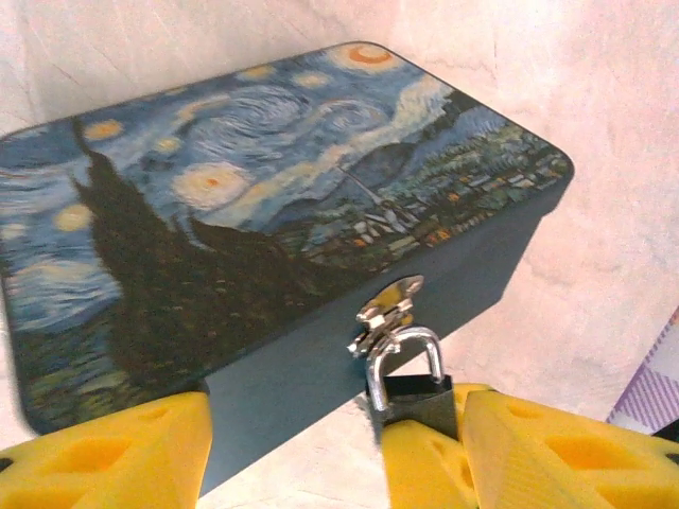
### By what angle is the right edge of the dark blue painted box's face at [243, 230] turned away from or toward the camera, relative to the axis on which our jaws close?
1 degree away.

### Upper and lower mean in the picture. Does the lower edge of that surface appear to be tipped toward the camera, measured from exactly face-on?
Yes.

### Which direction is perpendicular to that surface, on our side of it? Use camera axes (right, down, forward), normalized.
x=0.03, y=-0.65, z=-0.76

